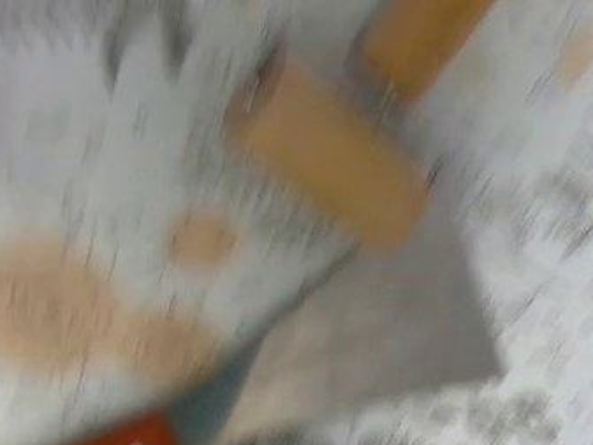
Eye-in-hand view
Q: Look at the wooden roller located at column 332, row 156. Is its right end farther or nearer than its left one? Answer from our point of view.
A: Farther
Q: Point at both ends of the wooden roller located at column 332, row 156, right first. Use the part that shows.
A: column 413, row 227 and column 245, row 79
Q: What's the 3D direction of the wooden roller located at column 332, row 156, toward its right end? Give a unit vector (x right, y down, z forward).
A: x=0.73, y=0.54, z=0.42
